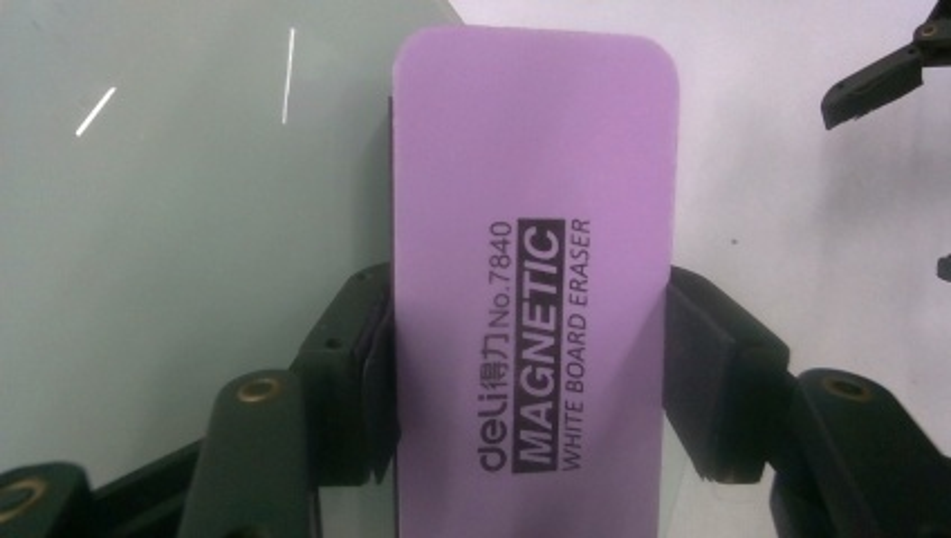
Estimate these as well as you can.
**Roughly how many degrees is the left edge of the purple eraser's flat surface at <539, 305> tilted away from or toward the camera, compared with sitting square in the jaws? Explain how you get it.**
Normal (right, down, forward): [0.10, 0.09, -0.99]
Line between the fingertips: [1.00, 0.00, 0.00]
Result: 6° toward the camera

